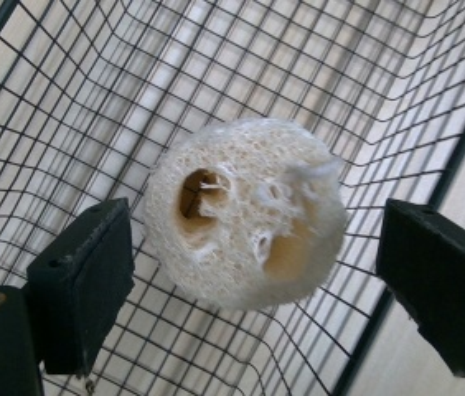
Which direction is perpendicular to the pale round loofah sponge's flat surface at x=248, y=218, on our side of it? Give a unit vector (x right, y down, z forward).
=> (-0.04, 0.19, -0.98)
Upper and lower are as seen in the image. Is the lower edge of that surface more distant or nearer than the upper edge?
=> more distant
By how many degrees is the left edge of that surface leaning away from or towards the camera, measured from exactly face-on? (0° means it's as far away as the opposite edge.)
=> 0°
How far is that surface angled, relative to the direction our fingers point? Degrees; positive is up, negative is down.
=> 7
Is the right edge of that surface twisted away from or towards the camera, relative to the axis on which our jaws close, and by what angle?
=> towards by 4°
